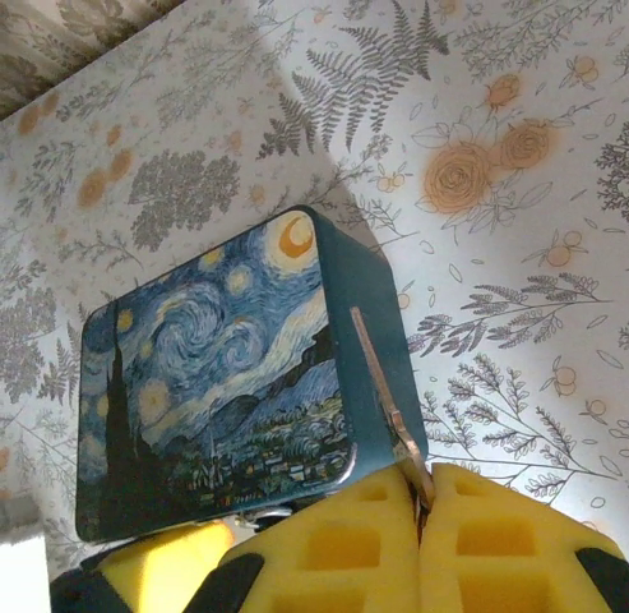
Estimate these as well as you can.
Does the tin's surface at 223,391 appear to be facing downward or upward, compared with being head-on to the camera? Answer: Up.
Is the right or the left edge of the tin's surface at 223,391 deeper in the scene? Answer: Left.
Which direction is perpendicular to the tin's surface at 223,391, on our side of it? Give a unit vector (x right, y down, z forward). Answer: x=-0.60, y=-0.22, z=-0.77
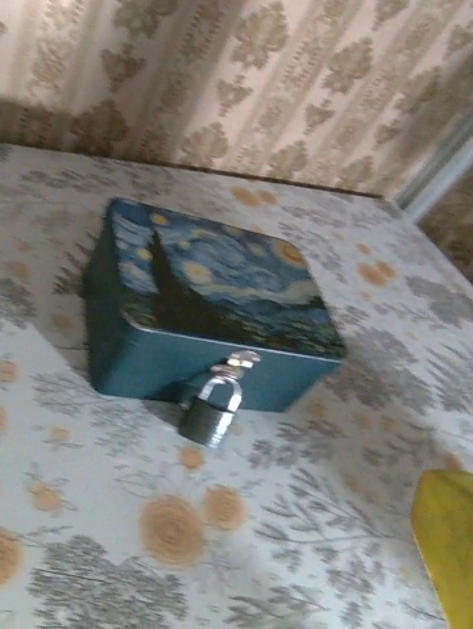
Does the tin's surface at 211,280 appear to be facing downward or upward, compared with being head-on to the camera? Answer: Up.
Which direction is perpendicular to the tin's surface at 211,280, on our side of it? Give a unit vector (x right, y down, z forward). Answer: x=0.49, y=-0.64, z=-0.59
